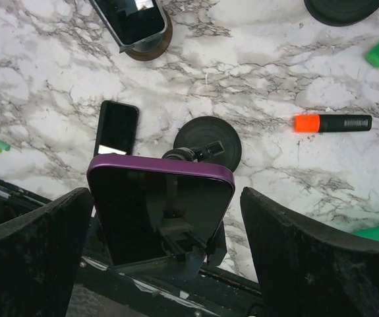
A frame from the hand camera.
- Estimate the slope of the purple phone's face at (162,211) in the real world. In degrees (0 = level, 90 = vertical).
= 39 deg
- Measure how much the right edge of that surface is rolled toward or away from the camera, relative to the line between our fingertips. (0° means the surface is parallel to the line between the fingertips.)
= toward the camera by 3 deg
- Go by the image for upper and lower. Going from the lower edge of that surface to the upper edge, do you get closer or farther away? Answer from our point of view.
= closer
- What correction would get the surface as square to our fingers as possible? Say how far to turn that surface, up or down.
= turn it down by 4 deg
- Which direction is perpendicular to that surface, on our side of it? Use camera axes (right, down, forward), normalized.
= [-0.01, 0.71, -0.70]
